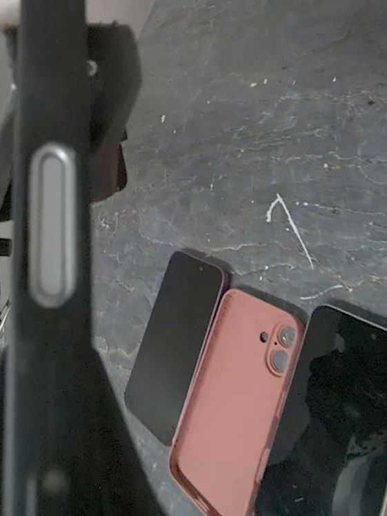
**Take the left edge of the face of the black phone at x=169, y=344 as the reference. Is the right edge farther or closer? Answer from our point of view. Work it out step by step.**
Normal (right, down, forward): (-0.64, -0.27, -0.72)
Result: Closer

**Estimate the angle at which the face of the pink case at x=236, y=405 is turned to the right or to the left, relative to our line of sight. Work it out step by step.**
Normal (right, down, forward): (-0.63, -0.29, -0.72)
Result: Left by 36°

